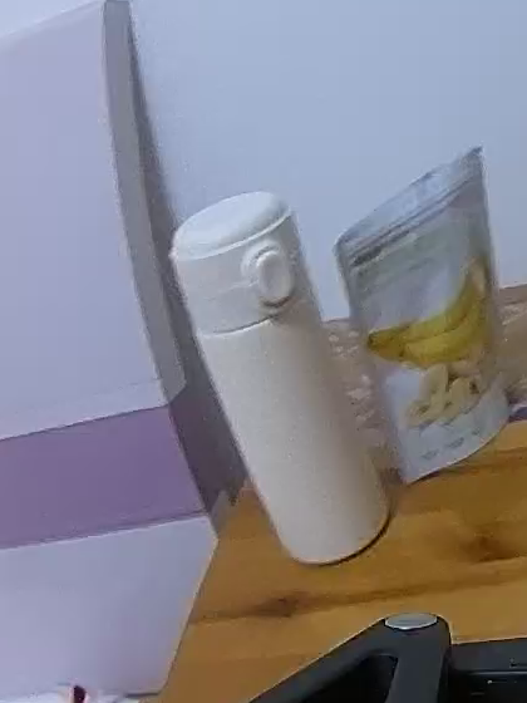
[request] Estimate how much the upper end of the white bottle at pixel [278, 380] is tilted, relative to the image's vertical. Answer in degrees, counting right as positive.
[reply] -21
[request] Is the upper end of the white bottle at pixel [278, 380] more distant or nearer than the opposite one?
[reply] Nearer
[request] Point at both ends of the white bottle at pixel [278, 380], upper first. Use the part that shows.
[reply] [217, 203] and [354, 552]
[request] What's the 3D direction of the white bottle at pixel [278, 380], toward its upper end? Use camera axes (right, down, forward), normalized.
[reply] x=-0.36, y=-0.85, z=-0.39
